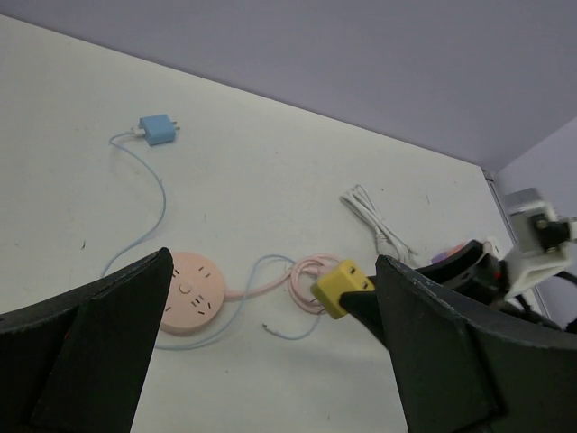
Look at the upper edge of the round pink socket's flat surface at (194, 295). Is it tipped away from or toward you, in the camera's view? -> away from me
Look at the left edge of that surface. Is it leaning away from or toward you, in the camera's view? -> toward me
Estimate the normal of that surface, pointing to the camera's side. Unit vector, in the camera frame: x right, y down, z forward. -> [0.41, -0.49, -0.77]
